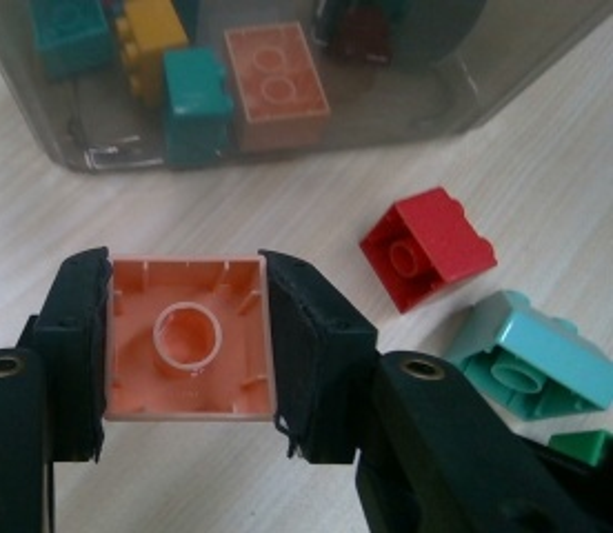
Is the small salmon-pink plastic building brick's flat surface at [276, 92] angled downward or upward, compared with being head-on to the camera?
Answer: Down
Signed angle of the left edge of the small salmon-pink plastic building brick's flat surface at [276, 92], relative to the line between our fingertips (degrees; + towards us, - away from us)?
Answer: 6
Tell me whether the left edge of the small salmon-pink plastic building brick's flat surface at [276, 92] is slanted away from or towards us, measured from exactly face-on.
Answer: Towards
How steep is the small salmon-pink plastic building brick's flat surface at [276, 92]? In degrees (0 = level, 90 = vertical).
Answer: 86°
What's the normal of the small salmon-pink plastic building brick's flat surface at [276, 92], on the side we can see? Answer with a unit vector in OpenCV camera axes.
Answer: x=0.20, y=0.94, z=-0.28
